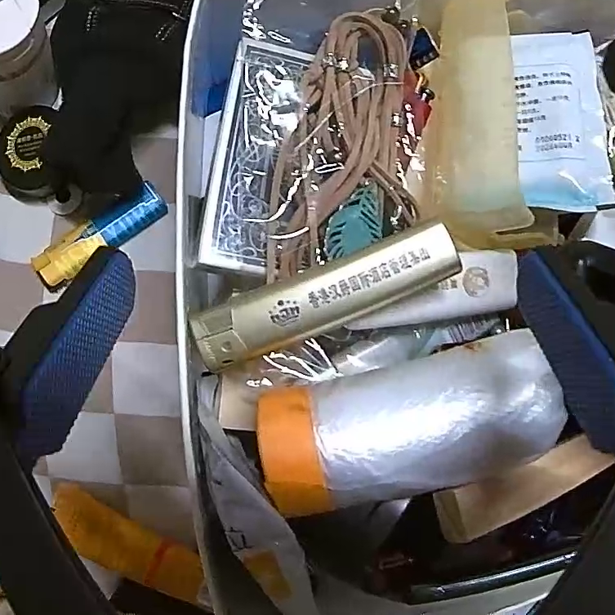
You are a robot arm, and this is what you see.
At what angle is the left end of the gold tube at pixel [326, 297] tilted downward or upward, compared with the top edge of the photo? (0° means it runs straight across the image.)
down by 22°
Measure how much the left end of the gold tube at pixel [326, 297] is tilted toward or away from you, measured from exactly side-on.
away by 3°
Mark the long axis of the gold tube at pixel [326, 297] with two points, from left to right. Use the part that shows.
[196, 346] and [453, 240]
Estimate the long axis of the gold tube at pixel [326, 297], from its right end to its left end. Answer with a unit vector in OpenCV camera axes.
(-0.92, 0.38, 0.09)
